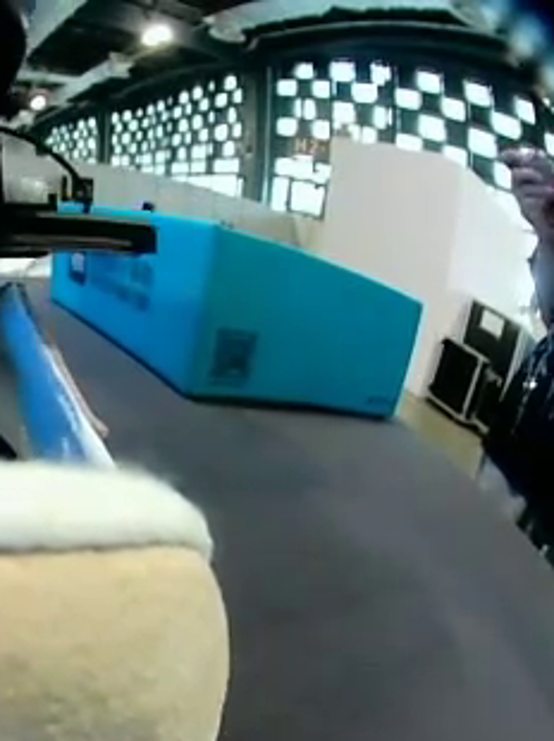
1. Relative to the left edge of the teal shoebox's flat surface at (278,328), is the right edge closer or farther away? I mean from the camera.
Farther away
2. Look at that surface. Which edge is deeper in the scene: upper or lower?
The lower edge
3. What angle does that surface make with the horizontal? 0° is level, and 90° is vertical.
90 degrees
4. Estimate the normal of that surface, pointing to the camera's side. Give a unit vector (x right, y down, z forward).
[0.62, 0.36, -0.70]
